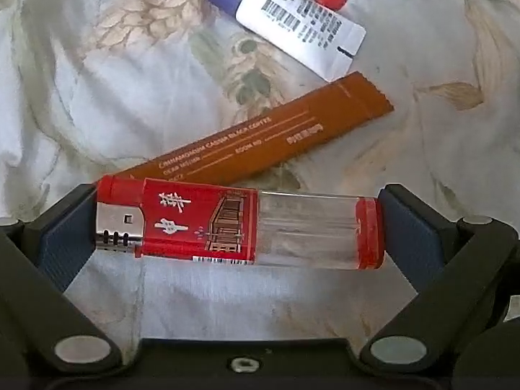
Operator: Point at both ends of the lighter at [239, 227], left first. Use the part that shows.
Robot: [94, 211] and [384, 235]
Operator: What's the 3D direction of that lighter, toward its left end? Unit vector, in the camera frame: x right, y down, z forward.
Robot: x=-1.00, y=-0.08, z=-0.04
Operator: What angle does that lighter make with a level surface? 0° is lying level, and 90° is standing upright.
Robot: 8°
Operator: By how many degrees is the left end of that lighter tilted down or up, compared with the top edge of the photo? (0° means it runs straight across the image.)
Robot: Up by 5°
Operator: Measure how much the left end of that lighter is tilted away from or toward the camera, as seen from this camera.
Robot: Toward by 1°
